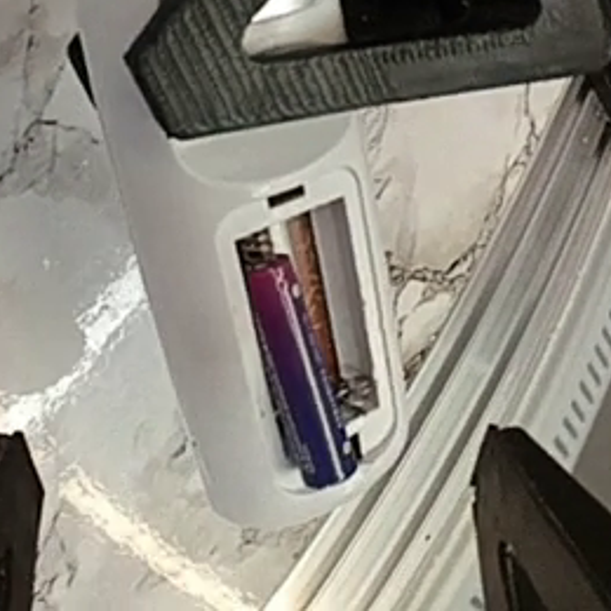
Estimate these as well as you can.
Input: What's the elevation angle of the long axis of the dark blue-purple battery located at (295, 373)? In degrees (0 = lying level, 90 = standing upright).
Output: 3°
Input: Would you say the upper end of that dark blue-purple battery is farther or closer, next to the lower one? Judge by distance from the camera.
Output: Closer
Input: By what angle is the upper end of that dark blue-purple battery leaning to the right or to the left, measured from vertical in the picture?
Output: 16° left
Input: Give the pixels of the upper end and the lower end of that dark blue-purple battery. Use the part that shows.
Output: (262, 259) and (329, 486)
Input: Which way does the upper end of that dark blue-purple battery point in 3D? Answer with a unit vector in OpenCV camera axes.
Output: [-0.25, -0.91, -0.34]
